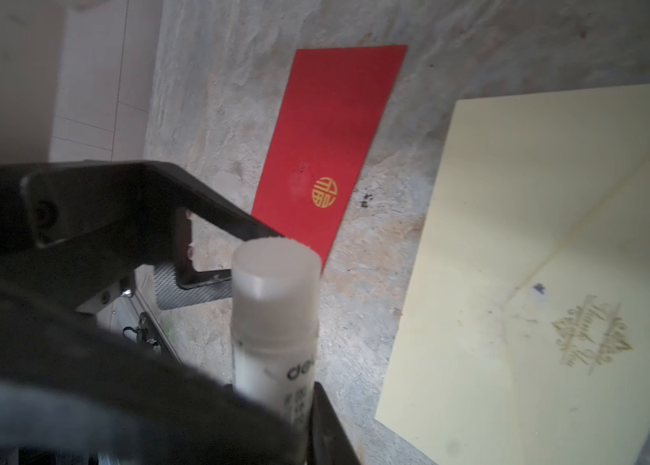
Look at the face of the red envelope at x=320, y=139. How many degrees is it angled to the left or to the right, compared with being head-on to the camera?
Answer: left by 36 degrees
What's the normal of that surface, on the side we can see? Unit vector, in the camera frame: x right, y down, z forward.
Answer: (-0.53, -0.06, -0.84)
